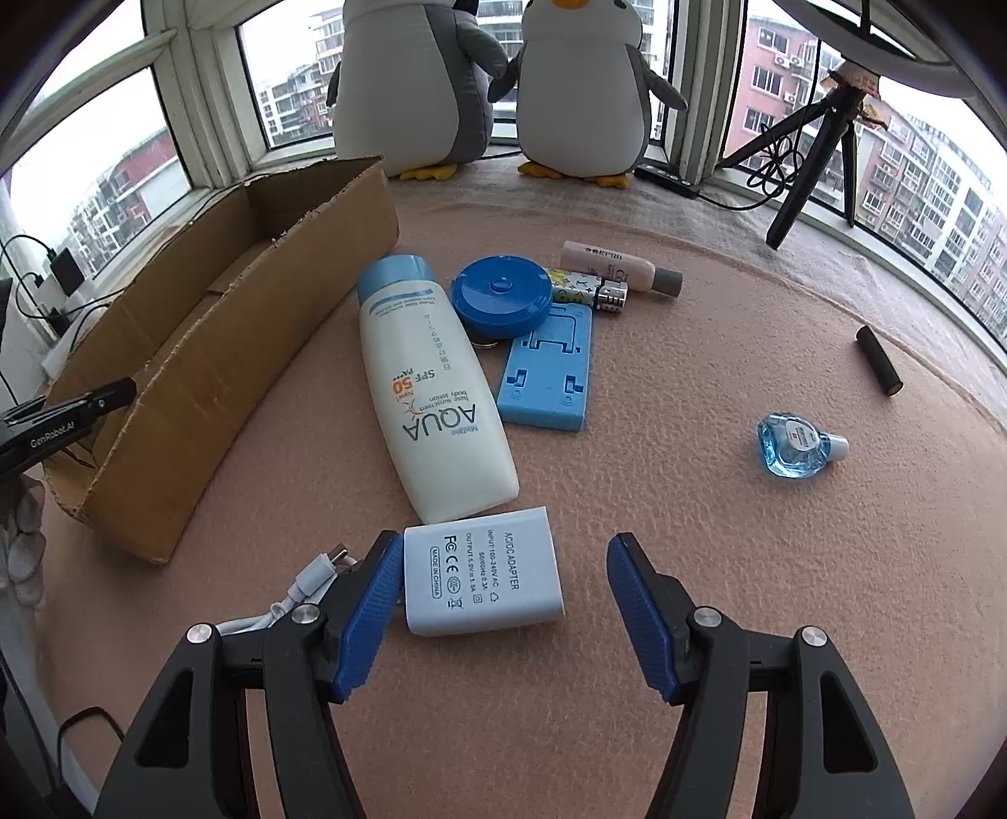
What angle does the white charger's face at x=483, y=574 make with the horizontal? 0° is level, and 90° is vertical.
1 degree

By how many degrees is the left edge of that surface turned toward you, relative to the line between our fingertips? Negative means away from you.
-3

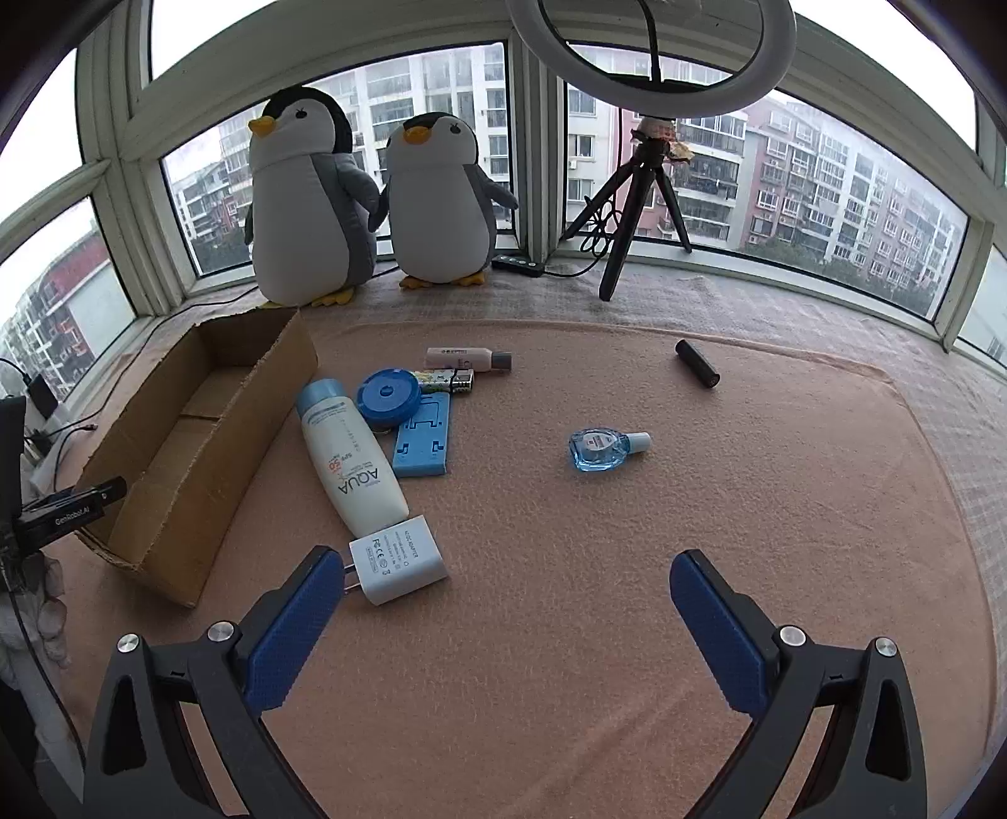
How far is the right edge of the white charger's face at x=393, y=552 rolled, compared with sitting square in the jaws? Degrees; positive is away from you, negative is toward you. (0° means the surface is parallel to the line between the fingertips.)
-1

